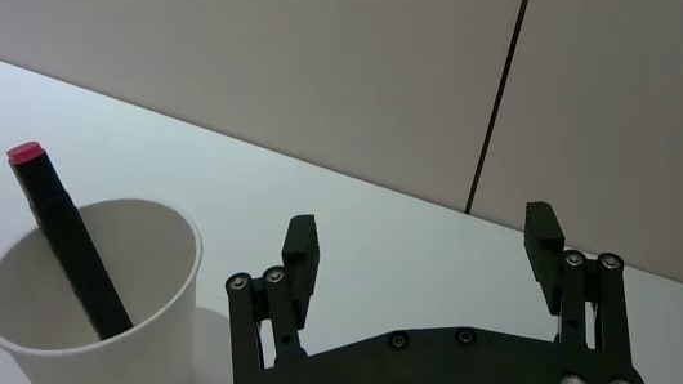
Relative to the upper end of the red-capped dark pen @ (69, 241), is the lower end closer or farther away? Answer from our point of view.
farther away
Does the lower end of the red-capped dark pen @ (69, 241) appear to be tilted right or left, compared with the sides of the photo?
right
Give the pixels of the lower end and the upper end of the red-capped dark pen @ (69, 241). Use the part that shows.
(116, 337) and (22, 144)
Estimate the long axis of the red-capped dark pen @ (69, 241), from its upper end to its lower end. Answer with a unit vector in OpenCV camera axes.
(0.27, 0.85, 0.45)
